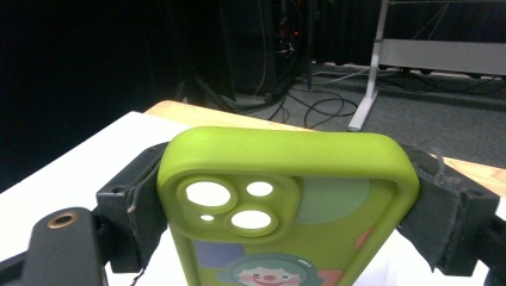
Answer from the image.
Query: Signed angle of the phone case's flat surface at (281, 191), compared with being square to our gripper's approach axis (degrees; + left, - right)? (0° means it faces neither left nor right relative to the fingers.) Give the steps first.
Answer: Normal (right, down, forward): x=0.01, y=0.61, z=-0.79
Fingers: x=-0.01, y=-0.31, z=0.95
Result: 0
